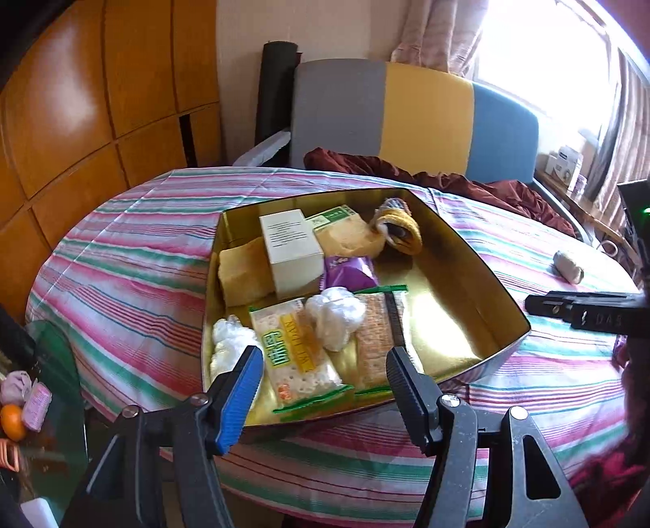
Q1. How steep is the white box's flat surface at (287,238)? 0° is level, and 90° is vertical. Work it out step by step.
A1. Normal (right, down, forward): x=-0.01, y=-0.76, z=-0.65
Up: x=0.01, y=-0.75, z=-0.66
Result: 2°

